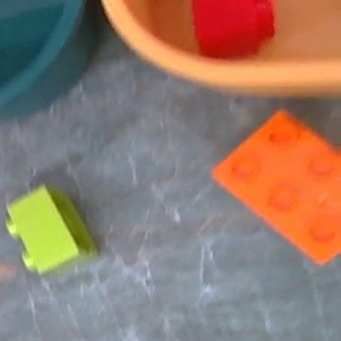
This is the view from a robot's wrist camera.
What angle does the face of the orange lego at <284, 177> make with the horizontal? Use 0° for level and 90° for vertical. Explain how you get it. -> Normal (right, down, forward): (-0.17, -0.15, -0.97)
Up: (-0.14, -0.14, -0.98)
Result: 2°
